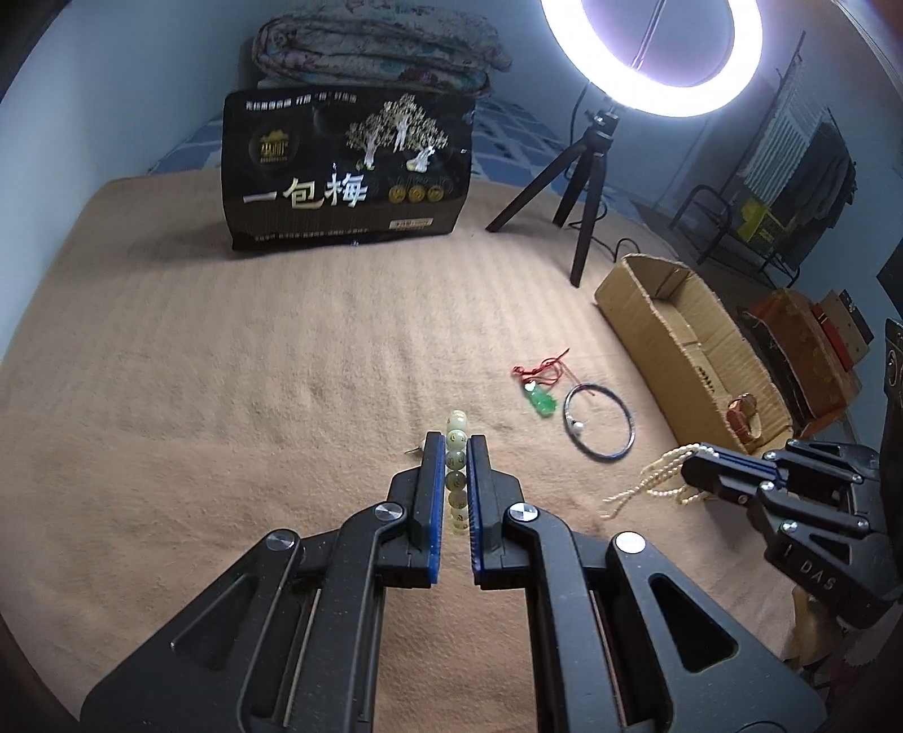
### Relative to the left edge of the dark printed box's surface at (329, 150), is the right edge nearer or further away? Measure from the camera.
Further away.

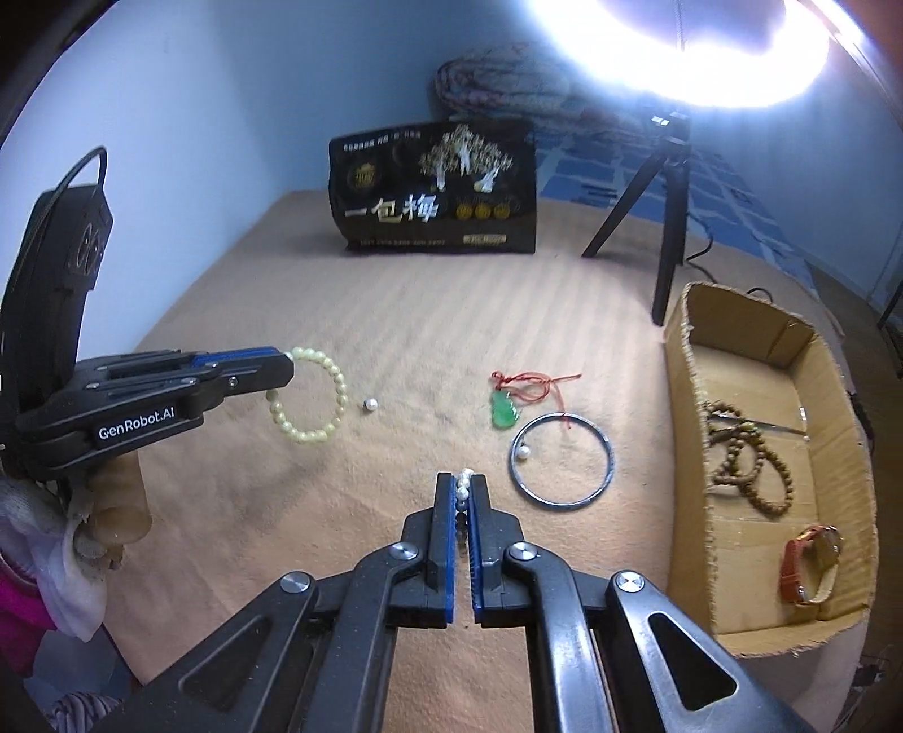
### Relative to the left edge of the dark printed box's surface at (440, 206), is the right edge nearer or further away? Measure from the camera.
Nearer.

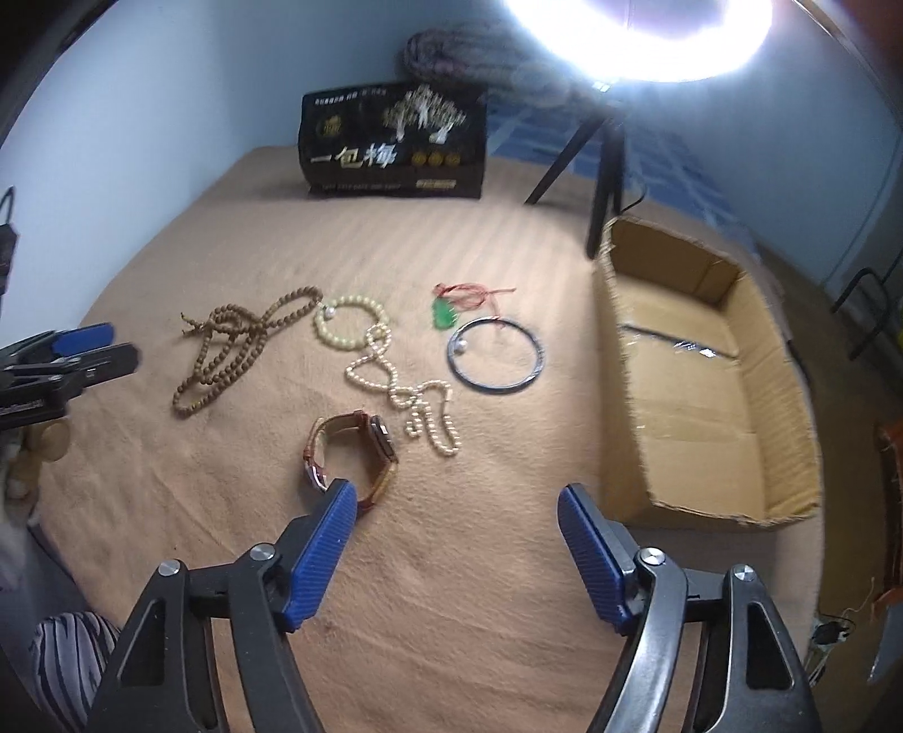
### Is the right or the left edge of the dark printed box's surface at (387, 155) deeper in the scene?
Left.

